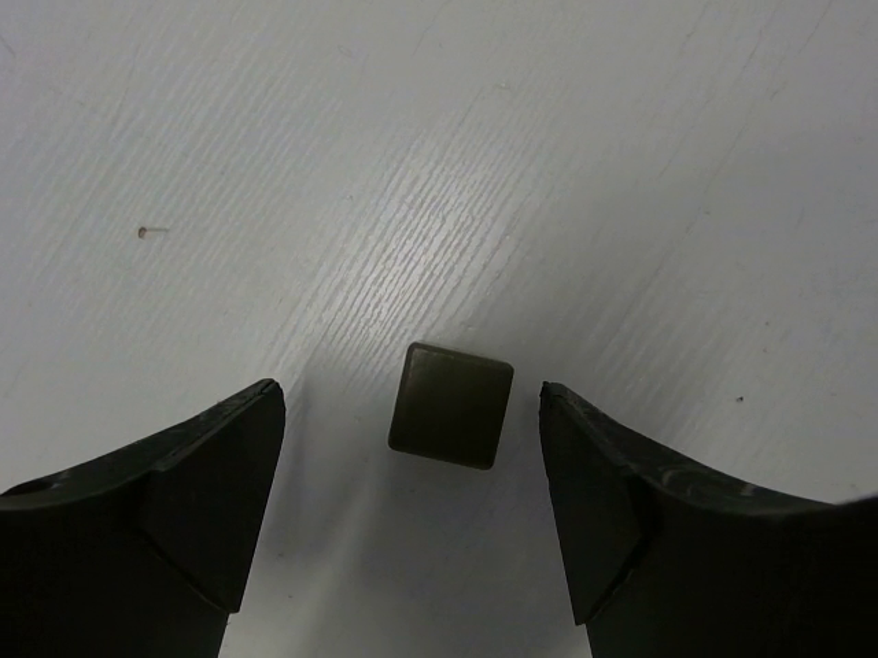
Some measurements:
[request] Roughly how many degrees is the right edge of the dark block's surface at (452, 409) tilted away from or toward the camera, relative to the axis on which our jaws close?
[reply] 0°.
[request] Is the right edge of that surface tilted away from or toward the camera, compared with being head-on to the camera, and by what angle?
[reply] Away from the camera by 2°.
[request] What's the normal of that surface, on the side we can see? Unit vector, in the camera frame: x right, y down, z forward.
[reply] (0.00, 0.00, -1.00)
